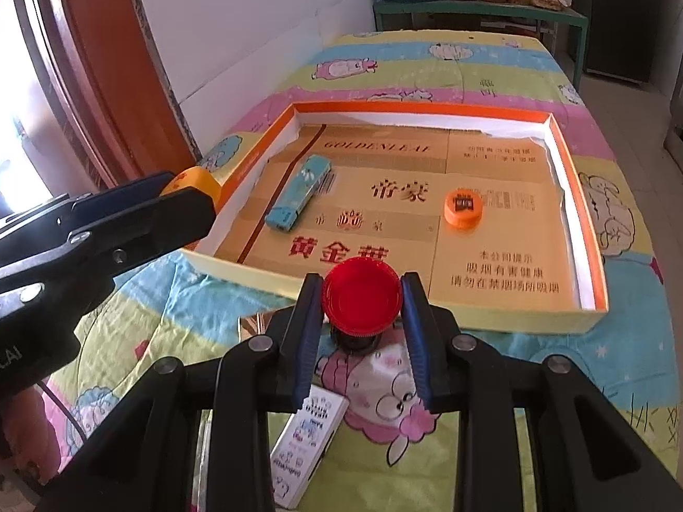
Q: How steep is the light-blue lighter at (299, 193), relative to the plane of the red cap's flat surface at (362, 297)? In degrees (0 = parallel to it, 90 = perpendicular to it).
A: 16 degrees.
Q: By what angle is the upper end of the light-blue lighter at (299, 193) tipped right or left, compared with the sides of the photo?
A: Right by 34 degrees.
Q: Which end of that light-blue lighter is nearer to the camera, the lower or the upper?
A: Lower.
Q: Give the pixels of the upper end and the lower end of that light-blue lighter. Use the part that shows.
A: (324, 156) and (274, 230)
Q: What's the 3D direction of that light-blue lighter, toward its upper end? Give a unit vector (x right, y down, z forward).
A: x=0.42, y=-0.82, z=0.40
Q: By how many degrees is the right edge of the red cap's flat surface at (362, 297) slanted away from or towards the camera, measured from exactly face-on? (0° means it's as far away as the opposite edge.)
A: Towards by 7 degrees.
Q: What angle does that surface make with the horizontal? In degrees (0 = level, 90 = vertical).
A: 24 degrees.
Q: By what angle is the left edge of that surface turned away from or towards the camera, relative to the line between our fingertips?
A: Away by 7 degrees.
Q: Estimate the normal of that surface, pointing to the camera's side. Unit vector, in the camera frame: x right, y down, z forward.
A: x=-0.18, y=-0.22, z=-0.96
